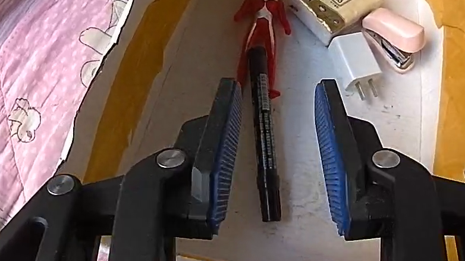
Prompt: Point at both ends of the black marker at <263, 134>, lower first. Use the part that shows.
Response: <272, 221> and <256, 46>

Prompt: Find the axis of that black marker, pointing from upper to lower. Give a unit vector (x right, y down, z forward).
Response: (0.05, 0.97, -0.25)

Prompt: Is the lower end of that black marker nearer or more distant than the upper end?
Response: nearer

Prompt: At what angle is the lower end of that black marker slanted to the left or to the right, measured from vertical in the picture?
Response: to the right by 5 degrees

